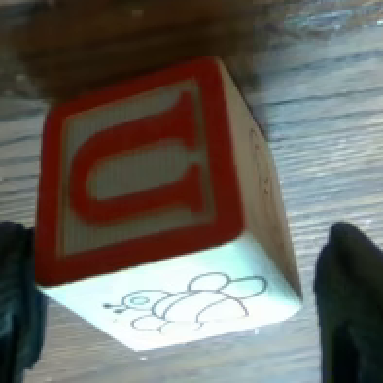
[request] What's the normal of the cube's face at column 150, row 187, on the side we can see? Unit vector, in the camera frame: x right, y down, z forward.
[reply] (-0.31, -0.31, -0.90)
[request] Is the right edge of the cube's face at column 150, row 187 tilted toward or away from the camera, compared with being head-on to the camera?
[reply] Toward.
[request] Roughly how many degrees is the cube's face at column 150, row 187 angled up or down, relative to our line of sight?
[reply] Up by 20°.
